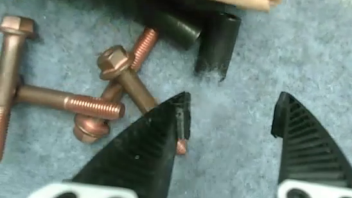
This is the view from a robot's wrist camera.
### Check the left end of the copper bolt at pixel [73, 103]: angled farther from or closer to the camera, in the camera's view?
farther

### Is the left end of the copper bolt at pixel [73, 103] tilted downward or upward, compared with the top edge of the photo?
up

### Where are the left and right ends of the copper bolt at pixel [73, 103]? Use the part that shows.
[17, 90] and [124, 113]

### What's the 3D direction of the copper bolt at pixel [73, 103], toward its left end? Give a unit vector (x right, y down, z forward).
x=-0.97, y=-0.21, z=0.16

